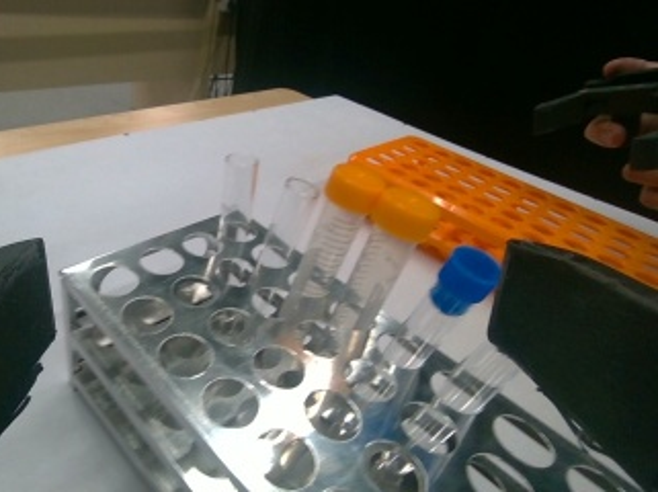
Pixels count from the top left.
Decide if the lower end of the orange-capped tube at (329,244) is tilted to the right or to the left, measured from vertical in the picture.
Left.
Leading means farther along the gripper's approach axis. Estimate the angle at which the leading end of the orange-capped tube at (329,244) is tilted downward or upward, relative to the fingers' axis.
74 deg down.
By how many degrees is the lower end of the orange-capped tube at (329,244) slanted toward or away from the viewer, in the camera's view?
30 deg away.
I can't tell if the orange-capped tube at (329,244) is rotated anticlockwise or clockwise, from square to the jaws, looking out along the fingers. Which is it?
Clockwise.
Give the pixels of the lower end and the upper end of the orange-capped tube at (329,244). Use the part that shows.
(296,321) and (362,165)
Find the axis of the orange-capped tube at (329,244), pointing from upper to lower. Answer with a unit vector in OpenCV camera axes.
(-0.33, 0.81, 0.49)
